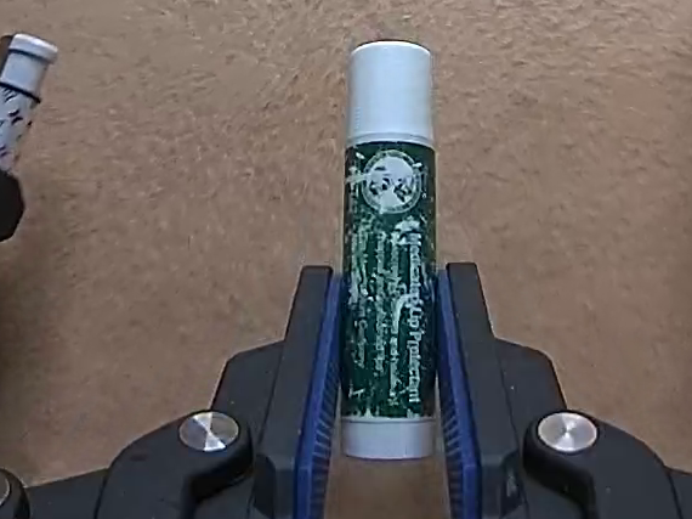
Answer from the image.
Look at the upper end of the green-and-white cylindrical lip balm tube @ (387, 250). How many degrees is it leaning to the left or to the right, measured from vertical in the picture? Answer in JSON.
{"direction": "right", "degrees": 2}
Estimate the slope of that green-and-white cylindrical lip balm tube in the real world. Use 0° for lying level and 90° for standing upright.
2 deg.
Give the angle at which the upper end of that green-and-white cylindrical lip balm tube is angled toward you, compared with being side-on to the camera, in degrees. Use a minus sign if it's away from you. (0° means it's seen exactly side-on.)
-9
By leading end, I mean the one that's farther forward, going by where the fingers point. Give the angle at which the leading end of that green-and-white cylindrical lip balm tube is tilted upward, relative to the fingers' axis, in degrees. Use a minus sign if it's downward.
55
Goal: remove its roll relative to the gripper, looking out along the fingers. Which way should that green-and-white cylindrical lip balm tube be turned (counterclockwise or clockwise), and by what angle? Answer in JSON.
{"turn": "CCW", "degrees": 2}
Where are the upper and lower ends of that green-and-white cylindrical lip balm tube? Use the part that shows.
(392, 40) and (381, 458)
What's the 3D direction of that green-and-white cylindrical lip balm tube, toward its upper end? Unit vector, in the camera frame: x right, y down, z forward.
x=0.04, y=-0.99, z=0.13
